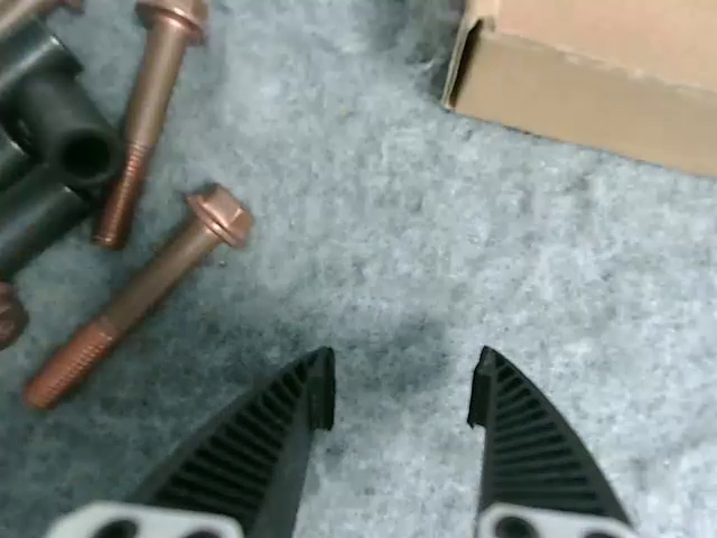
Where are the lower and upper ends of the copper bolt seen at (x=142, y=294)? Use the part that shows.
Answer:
(x=32, y=406) and (x=236, y=199)
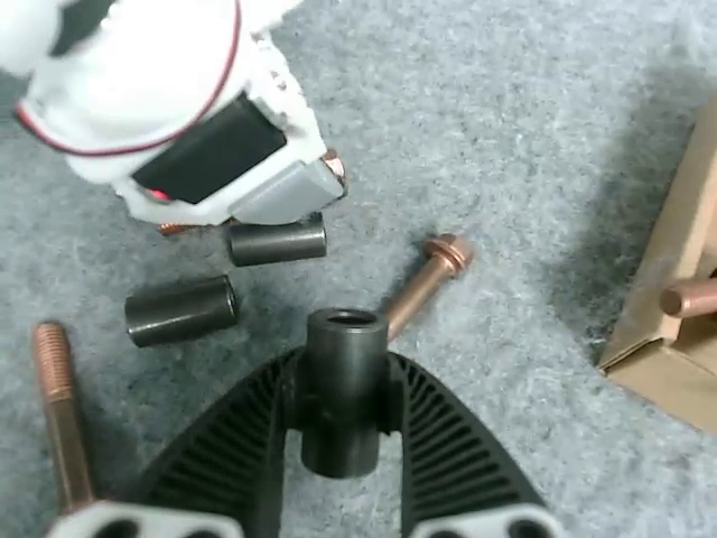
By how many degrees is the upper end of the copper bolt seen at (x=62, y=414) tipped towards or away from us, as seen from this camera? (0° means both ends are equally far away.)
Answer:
26° away
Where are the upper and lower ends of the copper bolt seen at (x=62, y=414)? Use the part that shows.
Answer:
(x=46, y=322) and (x=79, y=508)
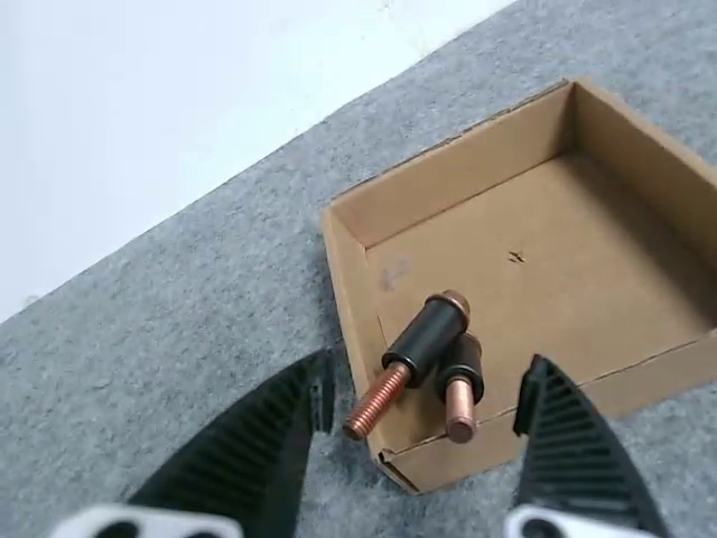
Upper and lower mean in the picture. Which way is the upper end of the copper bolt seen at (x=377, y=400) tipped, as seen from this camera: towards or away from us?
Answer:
away
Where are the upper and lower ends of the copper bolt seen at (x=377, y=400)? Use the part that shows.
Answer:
(x=406, y=365) and (x=347, y=435)
